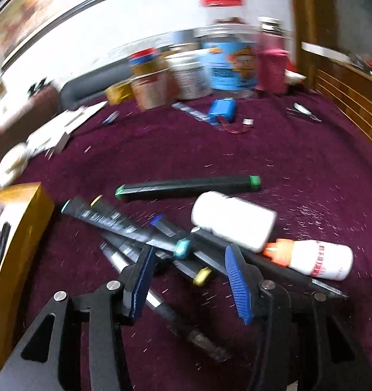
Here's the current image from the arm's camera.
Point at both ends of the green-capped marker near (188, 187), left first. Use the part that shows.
(114, 195) and (261, 182)

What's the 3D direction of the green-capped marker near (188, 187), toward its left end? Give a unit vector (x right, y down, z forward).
(-0.98, 0.08, 0.17)

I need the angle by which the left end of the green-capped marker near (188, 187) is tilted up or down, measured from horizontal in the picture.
Down by 5 degrees.

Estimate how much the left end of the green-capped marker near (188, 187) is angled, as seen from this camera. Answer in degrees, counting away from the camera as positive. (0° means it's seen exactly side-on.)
10

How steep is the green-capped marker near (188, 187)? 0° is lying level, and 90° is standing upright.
1 degree.

